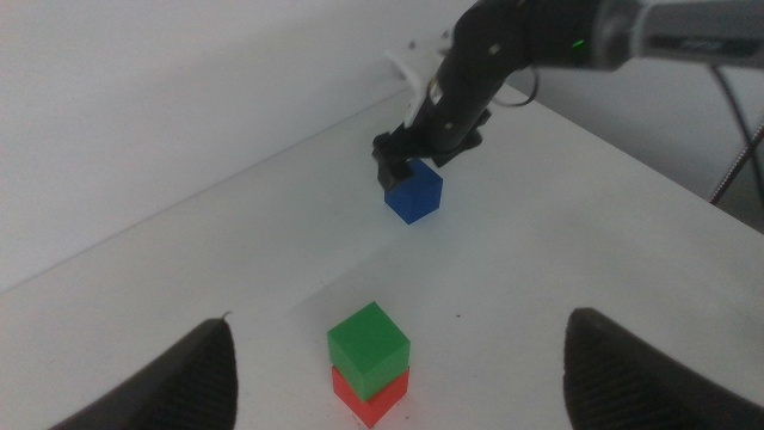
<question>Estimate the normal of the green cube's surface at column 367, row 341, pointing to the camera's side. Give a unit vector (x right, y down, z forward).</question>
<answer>(0.03, -0.58, -0.81)</answer>
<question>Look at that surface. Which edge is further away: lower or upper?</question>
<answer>upper</answer>
